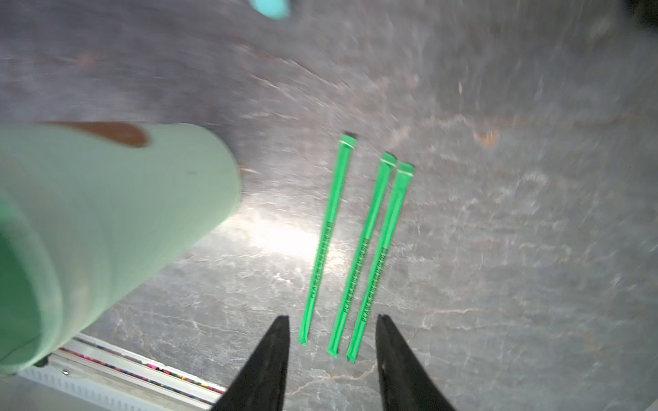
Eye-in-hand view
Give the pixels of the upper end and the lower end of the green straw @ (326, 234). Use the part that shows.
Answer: (348, 135) and (301, 344)
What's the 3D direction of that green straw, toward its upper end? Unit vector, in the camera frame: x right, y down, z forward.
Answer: x=0.22, y=-0.92, z=-0.32
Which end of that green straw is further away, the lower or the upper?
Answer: the lower end
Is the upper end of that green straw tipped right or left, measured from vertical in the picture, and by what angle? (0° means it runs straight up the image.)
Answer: 13 deg right
